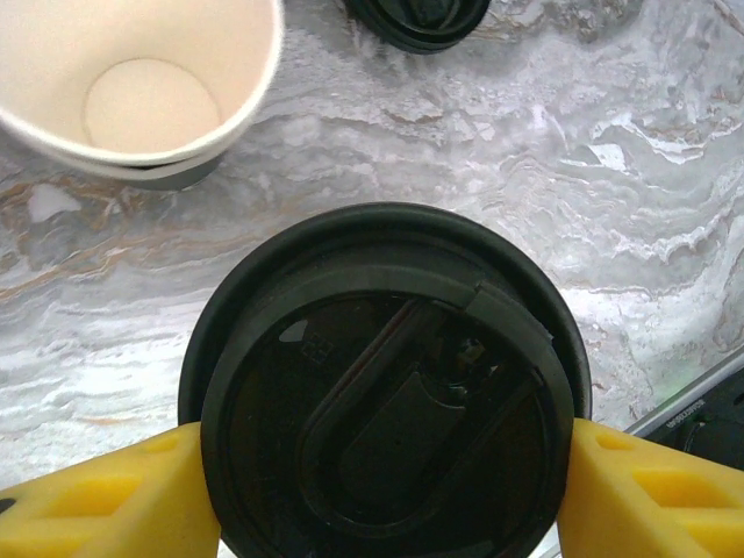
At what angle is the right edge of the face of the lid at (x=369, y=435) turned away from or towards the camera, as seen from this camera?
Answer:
4 degrees towards the camera
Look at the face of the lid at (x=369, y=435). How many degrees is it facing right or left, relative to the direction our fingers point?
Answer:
2 degrees left
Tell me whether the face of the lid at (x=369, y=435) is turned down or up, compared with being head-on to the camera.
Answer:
Down
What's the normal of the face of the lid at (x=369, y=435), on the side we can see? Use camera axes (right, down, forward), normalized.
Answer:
[-0.06, 0.15, -0.99]
